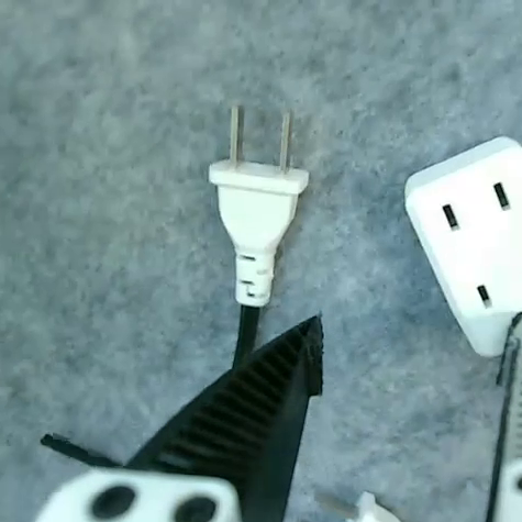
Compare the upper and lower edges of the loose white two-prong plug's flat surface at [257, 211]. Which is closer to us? the upper edge
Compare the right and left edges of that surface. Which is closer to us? the right edge
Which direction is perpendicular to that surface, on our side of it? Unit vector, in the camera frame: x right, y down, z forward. x=-0.23, y=0.40, z=-0.89
